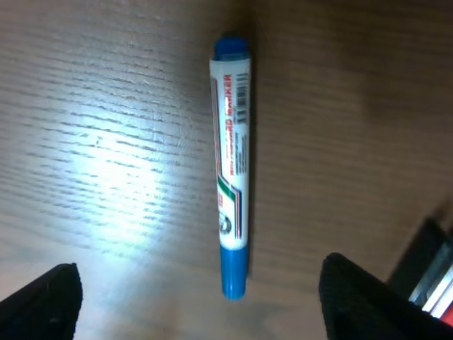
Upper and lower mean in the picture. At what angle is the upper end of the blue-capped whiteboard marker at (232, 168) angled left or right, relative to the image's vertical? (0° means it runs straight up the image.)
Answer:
1° left.
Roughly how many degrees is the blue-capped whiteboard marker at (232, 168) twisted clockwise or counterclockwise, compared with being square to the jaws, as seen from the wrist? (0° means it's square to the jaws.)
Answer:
5° counterclockwise.
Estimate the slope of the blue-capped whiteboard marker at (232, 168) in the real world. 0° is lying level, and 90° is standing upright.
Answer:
0°.
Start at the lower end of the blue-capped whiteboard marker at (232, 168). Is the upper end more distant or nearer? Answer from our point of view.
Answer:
Nearer.
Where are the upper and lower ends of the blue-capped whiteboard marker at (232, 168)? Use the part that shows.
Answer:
(228, 36) and (235, 299)
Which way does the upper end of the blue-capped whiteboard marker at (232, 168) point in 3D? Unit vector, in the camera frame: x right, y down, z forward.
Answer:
[-0.03, -0.88, -0.47]
